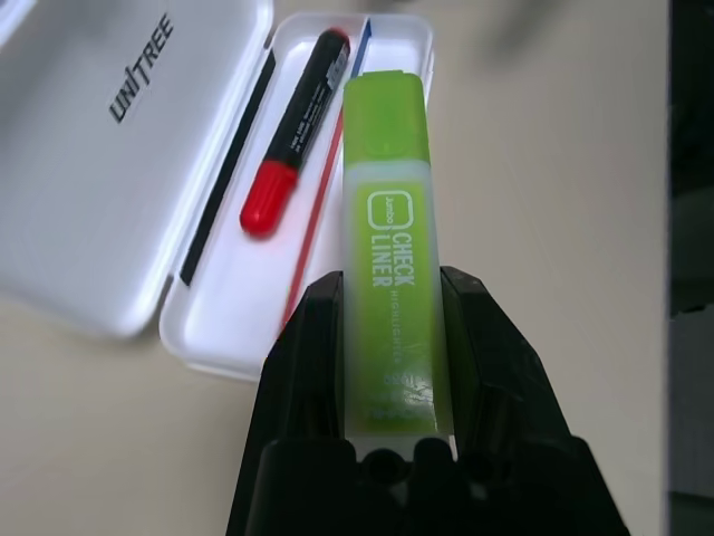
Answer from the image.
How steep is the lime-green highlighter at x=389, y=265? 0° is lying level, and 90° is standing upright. 5°
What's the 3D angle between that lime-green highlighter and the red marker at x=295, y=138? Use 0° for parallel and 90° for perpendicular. 17°
